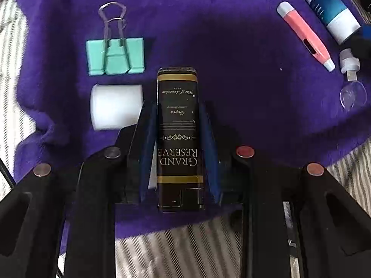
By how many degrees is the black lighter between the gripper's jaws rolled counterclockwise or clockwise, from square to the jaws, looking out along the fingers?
3 degrees CCW
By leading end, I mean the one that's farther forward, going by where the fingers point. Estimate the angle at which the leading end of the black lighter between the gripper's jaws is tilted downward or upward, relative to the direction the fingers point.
47 degrees up
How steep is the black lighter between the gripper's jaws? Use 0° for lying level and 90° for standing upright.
1 degree
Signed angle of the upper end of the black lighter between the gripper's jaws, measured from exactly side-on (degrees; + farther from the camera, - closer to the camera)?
6
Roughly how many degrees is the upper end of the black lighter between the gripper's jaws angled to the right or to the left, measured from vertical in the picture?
3 degrees left
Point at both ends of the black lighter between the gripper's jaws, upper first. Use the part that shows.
column 175, row 67 and column 182, row 211
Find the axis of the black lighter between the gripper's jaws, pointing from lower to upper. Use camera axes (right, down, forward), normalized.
(-0.05, -0.99, 0.09)
